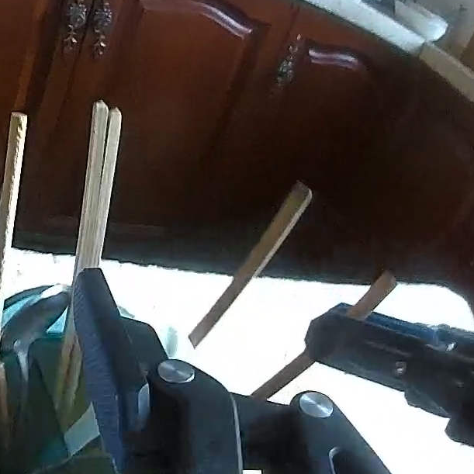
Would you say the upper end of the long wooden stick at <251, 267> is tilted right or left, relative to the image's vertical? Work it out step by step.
Ends: upper <307, 187>; lower <190, 343>
Result: Right
